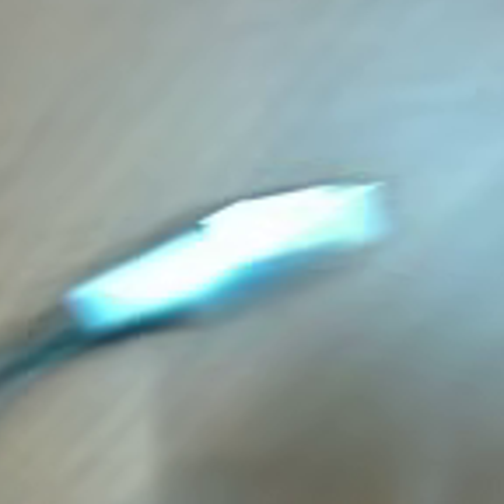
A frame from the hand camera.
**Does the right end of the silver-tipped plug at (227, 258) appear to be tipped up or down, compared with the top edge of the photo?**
Up.

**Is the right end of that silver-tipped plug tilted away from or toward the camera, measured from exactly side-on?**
Toward.

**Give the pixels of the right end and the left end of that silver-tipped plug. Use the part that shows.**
(385, 192) and (72, 323)

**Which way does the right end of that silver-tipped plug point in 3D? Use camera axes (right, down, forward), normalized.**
x=0.87, y=-0.36, z=-0.34

